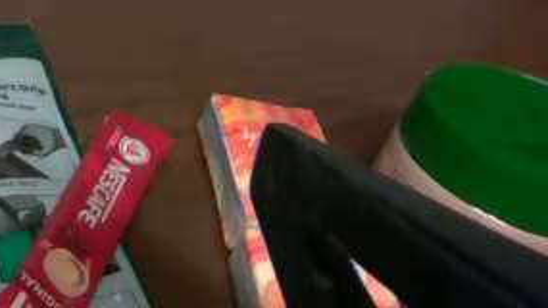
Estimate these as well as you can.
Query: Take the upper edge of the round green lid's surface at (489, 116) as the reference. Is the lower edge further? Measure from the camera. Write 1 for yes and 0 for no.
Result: 0
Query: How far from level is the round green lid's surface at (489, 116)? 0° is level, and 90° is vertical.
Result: 5°.
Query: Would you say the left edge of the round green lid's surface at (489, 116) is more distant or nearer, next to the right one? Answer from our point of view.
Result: Nearer.
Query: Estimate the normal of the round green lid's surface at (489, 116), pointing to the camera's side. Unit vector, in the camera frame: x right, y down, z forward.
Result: (0.25, -0.66, -0.71)
